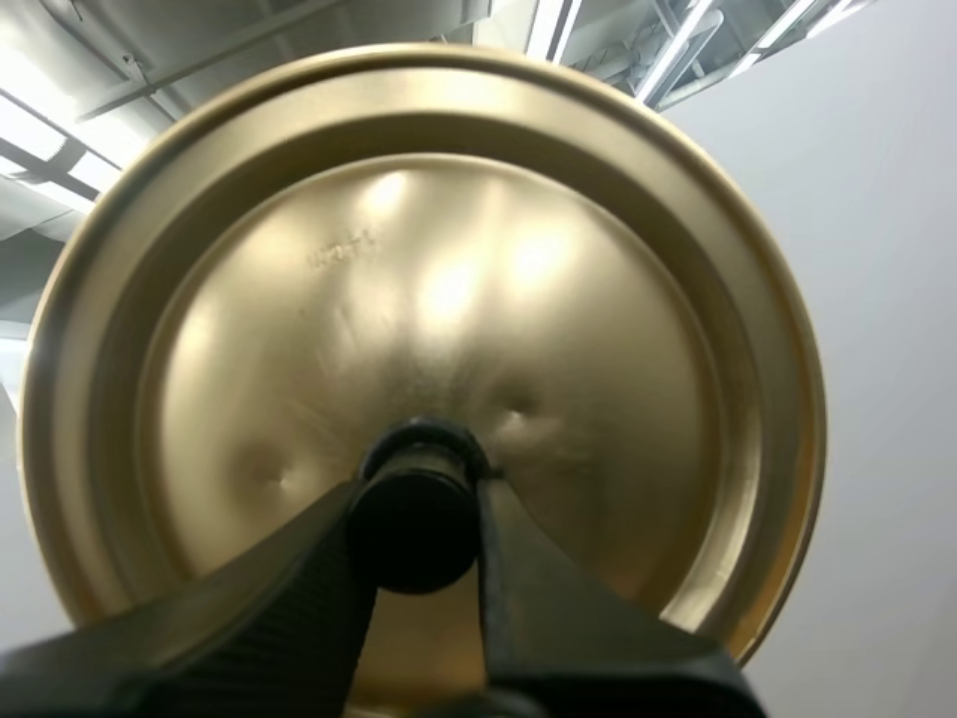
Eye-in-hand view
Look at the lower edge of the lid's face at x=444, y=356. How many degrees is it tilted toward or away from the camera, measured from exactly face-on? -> 3 deg away
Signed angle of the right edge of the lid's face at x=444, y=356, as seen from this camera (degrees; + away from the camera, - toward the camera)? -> -3
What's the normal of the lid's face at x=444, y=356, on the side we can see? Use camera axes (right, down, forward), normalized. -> x=0.00, y=0.05, z=-1.00
